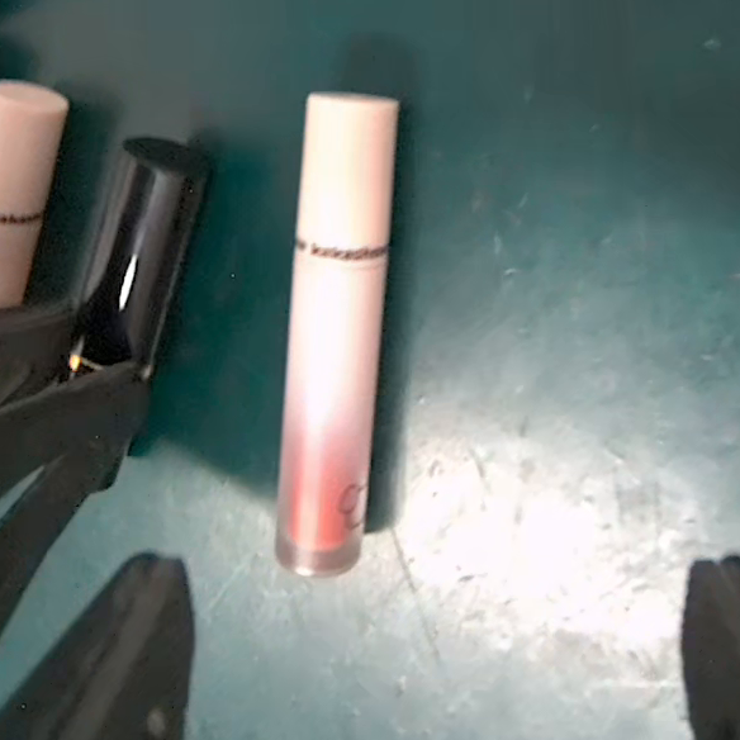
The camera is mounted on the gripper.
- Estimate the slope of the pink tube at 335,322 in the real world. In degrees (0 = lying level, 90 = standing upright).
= 1 degree
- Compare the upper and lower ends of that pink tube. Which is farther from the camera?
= lower
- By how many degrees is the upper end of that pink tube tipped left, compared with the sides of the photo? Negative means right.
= -4
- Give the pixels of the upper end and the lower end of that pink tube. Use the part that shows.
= 351,94 and 319,576
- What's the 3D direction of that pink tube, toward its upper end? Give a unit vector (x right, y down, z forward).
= [0.07, -0.95, -0.30]
